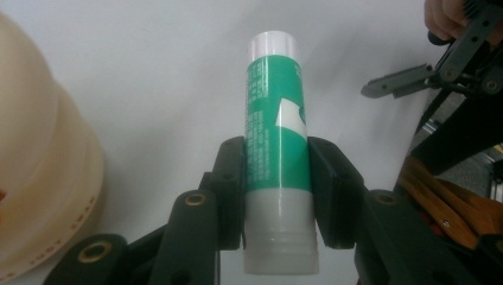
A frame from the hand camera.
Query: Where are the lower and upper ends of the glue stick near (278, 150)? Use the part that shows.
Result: (280, 274) and (275, 31)
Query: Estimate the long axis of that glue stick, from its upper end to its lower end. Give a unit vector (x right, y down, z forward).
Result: (-0.02, 0.90, -0.43)
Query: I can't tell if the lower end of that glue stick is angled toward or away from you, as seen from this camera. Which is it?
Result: Toward me
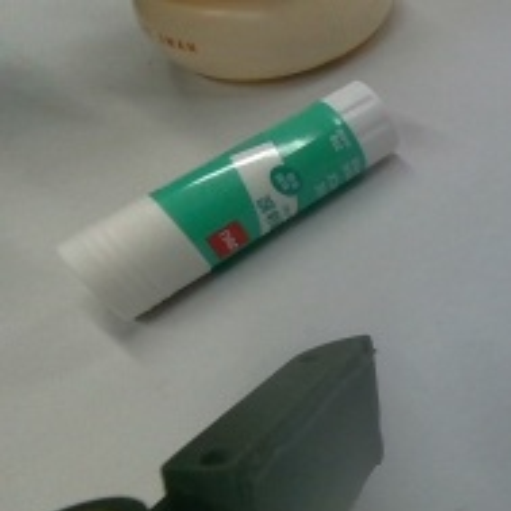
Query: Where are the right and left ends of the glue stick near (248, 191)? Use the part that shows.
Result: (385, 110) and (87, 285)
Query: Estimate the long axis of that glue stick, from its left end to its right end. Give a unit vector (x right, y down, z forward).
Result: (0.80, -0.59, 0.10)
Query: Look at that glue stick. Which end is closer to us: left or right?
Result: The left end
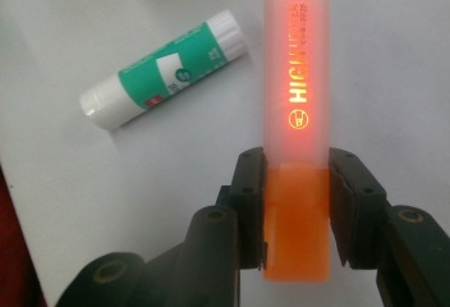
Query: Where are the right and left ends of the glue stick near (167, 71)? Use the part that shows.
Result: (239, 29) and (88, 117)
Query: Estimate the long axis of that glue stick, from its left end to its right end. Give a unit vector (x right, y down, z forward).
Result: (0.86, -0.49, -0.17)
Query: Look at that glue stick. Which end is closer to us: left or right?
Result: The right end
